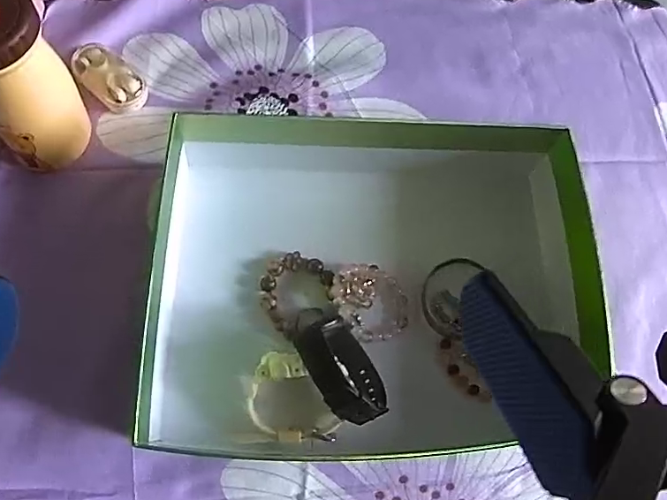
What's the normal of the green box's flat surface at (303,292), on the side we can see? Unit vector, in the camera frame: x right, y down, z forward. (0.13, -0.32, -0.94)
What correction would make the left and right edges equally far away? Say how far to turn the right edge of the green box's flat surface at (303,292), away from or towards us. Turn it 5 degrees towards us.
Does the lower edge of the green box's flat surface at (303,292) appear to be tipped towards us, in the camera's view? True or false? True.
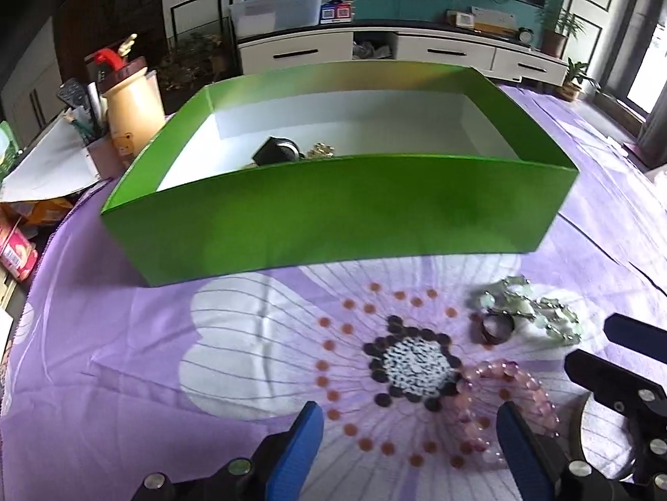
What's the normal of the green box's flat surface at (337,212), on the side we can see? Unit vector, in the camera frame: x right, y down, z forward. (0.02, 0.75, -0.66)
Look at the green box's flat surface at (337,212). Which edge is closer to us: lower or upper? Upper.
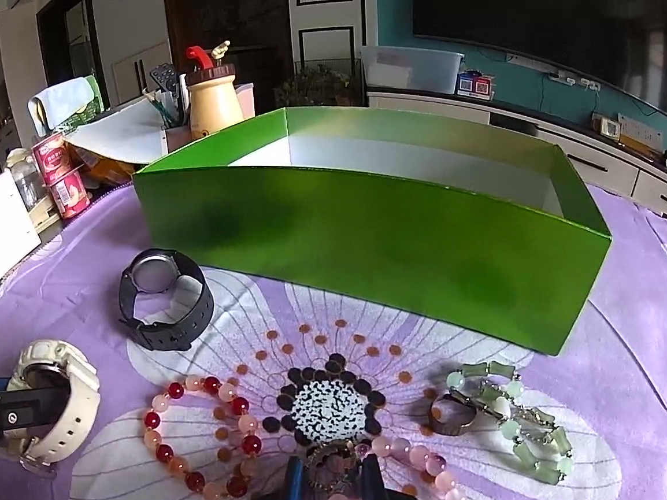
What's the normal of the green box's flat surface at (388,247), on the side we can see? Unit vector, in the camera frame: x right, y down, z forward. (-0.41, 0.50, -0.76)
